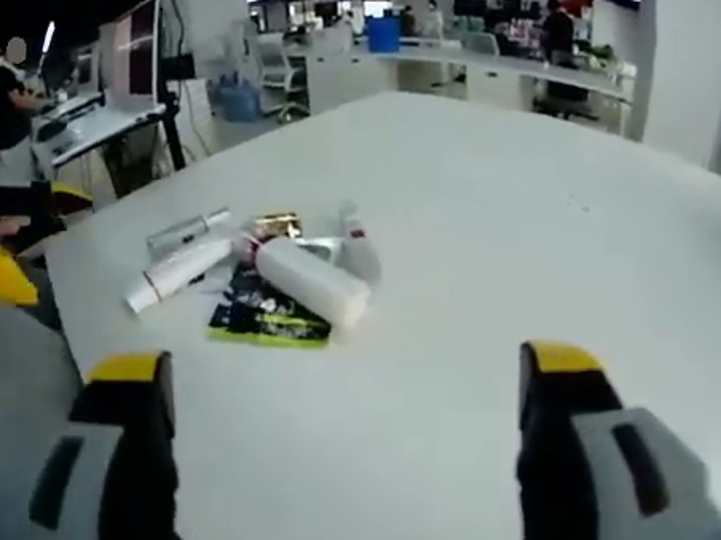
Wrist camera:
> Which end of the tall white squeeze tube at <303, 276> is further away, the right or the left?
left
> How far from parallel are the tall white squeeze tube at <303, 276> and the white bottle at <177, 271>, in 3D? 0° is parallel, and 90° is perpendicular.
88 degrees
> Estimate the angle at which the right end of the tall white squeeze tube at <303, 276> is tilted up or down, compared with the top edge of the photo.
down by 32 degrees
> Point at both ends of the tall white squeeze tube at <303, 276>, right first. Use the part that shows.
<363, 313> and <245, 238>
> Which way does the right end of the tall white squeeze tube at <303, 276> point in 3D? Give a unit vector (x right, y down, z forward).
(0.81, 0.45, -0.37)
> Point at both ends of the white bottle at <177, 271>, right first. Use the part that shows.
<229, 237> and <127, 305>
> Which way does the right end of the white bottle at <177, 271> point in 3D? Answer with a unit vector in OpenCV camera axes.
(0.61, -0.58, 0.55)
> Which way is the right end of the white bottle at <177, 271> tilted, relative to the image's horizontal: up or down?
up
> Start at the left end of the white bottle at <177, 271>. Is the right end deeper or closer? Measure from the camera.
deeper
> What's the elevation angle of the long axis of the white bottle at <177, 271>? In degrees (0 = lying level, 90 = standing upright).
3 degrees
